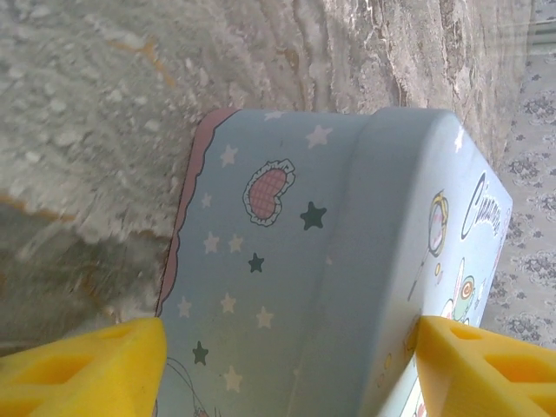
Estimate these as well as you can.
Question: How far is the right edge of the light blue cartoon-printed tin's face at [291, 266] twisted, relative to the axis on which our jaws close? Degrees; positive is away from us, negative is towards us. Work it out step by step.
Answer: Normal (right, down, forward): x=-0.58, y=-0.12, z=-0.81
Line between the fingertips: x=1.00, y=0.00, z=-0.03
Result: -34

